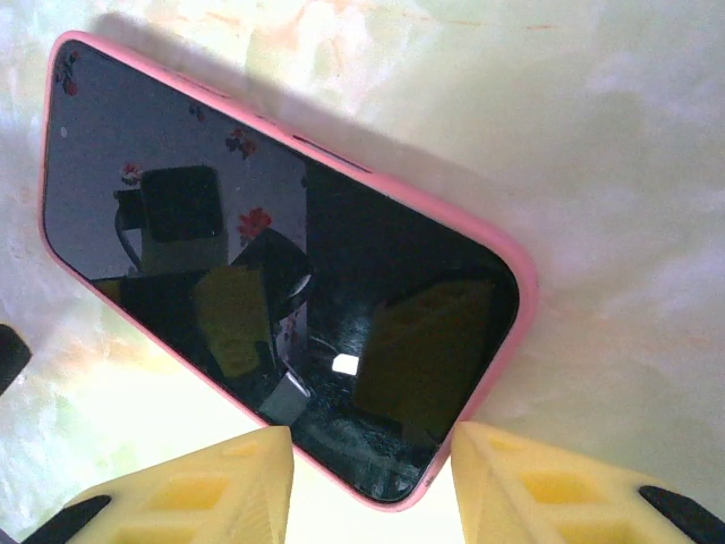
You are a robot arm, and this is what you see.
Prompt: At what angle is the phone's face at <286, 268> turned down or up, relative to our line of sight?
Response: down by 15°

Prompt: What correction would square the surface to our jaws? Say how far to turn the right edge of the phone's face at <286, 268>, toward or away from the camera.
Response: turn it away from the camera by 26°

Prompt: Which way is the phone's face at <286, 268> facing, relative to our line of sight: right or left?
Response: left

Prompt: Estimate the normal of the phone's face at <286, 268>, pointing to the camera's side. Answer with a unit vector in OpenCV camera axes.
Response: (-0.45, 0.22, -0.86)

